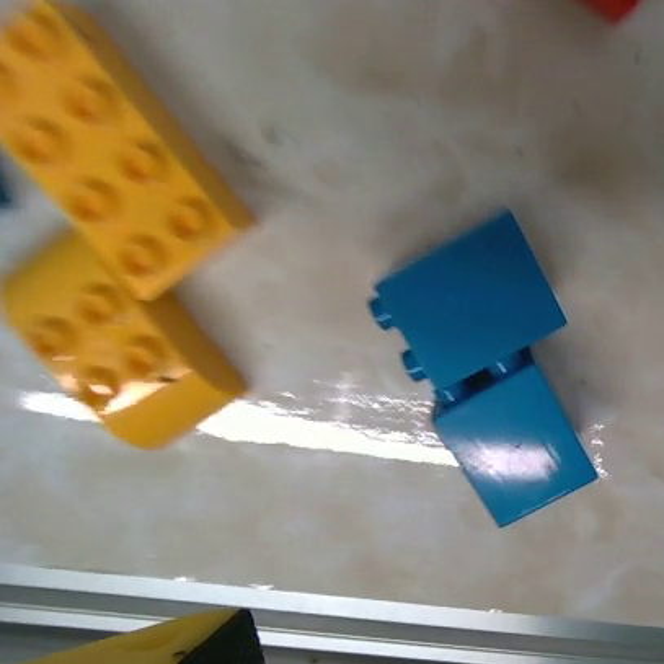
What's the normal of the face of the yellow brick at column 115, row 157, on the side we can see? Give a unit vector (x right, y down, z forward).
(-0.19, 0.22, -0.96)
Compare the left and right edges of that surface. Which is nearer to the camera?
Right
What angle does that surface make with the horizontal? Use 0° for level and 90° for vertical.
2 degrees
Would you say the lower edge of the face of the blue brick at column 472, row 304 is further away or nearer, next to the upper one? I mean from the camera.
Further away
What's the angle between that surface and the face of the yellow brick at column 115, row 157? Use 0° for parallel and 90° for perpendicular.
3 degrees
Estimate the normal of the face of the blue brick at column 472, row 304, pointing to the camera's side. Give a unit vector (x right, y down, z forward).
(-0.23, 0.19, -0.95)
